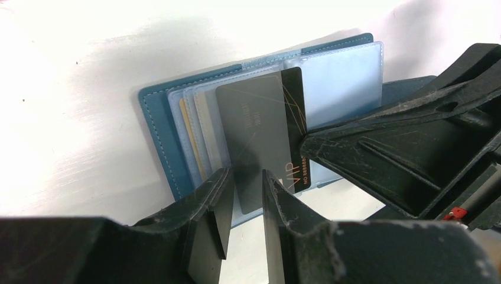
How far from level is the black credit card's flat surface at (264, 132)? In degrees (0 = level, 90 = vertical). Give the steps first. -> Normal (right, down, forward): [0.35, 0.29, -0.89]
Up: [0.47, 0.25, -0.85]
Result: 8 degrees
